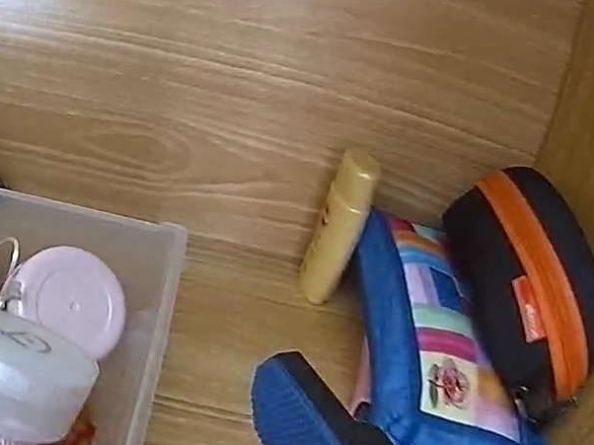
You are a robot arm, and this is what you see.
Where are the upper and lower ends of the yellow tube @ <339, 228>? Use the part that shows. <366, 152> and <307, 303>
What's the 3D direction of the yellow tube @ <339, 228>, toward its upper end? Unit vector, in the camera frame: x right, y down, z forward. [0.30, -0.83, -0.47]
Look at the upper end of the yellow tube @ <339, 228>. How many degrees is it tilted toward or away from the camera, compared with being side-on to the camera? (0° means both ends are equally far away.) 28 deg toward the camera
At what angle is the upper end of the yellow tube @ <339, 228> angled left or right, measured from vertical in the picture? 21 deg right
